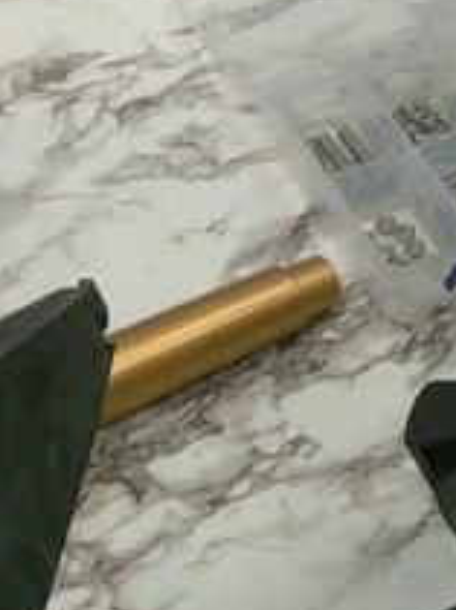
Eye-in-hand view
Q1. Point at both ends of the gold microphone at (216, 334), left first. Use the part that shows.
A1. (89, 394) and (336, 277)

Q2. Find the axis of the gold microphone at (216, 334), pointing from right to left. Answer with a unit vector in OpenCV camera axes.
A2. [-0.87, 0.40, -0.27]

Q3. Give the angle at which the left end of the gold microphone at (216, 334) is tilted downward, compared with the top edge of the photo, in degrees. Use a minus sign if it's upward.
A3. 25

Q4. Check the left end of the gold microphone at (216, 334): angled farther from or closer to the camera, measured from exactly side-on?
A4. Closer

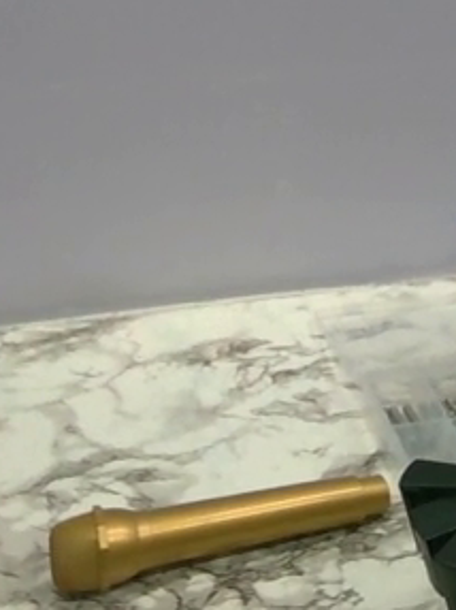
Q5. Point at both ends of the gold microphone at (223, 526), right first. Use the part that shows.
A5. (389, 492) and (50, 559)

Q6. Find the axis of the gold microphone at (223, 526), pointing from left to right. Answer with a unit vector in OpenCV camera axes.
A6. [0.95, -0.10, 0.29]

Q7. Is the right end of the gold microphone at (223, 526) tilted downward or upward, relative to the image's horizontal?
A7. Up

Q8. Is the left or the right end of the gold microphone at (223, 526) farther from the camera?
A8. Right

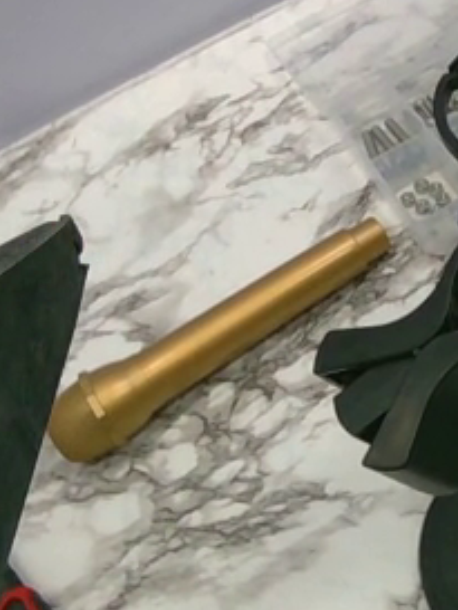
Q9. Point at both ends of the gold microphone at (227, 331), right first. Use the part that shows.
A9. (384, 229) and (53, 443)

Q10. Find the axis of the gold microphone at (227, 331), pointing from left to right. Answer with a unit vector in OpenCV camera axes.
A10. [0.84, -0.53, 0.08]

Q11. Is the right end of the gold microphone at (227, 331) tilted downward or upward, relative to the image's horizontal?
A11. Up

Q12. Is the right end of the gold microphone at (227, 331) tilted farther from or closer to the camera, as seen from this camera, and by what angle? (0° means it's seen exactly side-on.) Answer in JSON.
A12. {"direction": "farther", "degrees": 4}

